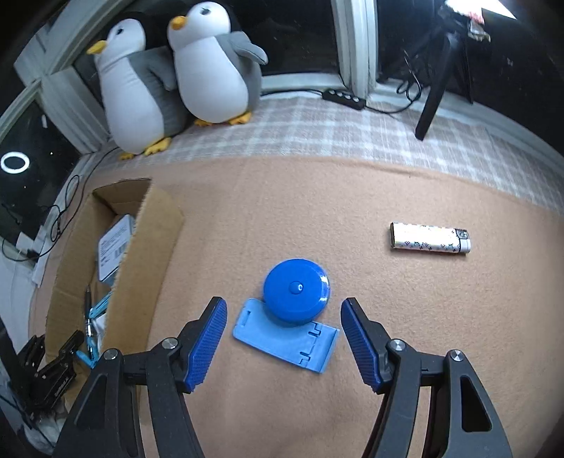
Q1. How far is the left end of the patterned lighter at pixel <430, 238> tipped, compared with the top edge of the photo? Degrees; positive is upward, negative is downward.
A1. 6

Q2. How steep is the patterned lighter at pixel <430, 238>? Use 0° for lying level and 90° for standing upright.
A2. 0°.

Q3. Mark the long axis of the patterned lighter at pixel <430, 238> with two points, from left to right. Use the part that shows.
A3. <389, 234> and <471, 243>

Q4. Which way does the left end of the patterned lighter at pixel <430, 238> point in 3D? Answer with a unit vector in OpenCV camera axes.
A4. [-0.96, -0.06, 0.26]

